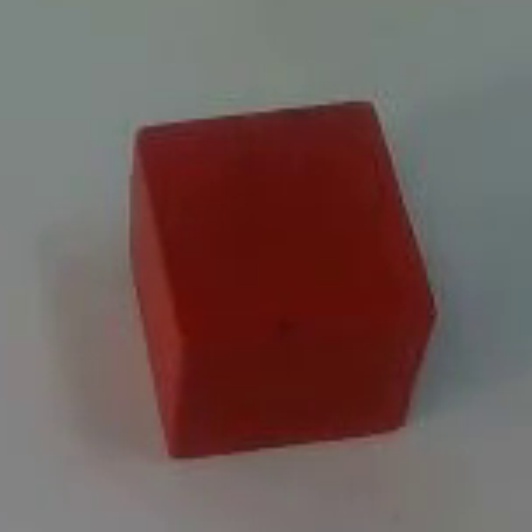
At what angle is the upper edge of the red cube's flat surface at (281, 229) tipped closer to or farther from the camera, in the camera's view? farther by 32 degrees
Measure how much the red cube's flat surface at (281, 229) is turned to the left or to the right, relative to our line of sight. right by 5 degrees
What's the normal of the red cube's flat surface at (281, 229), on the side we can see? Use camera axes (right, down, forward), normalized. x=0.07, y=-0.52, z=-0.85
